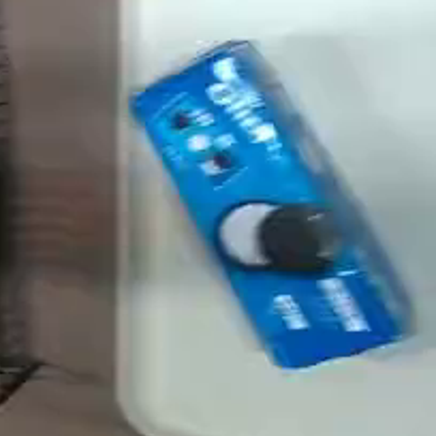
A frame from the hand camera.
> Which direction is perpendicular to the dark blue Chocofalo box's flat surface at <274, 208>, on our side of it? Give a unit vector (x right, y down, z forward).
[-0.21, 0.25, -0.95]
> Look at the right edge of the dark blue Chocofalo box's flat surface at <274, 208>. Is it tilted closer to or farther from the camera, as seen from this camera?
closer
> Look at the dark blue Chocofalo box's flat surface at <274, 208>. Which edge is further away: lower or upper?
lower
